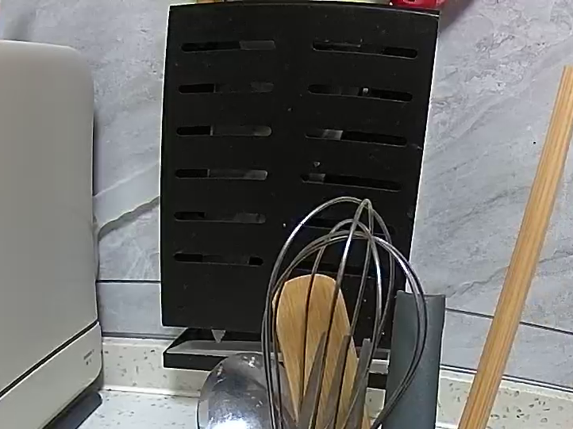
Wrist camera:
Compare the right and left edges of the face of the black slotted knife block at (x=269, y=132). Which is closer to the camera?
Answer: right
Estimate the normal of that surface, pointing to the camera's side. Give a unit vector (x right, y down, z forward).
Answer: x=-0.20, y=0.11, z=-0.97
